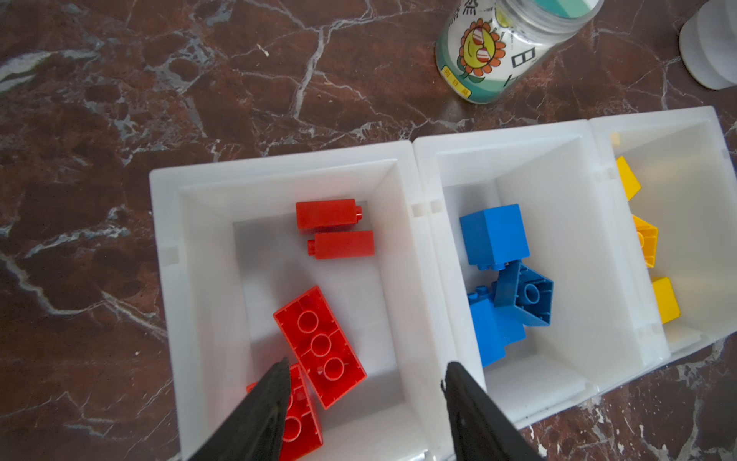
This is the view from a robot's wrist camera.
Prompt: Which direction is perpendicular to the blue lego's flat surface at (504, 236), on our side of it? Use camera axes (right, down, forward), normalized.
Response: (0.20, -0.14, -0.97)

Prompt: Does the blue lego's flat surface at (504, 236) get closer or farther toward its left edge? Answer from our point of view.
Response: Closer

